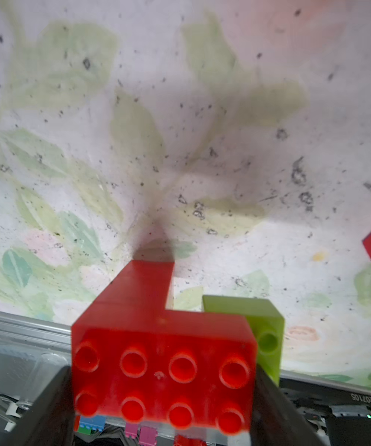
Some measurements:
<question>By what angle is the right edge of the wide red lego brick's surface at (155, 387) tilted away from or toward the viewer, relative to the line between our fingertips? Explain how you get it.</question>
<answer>Normal (right, down, forward): [0.00, 0.03, -1.00]
Line between the fingertips: [1.00, 0.01, 0.09]
Result: Toward by 5°</answer>
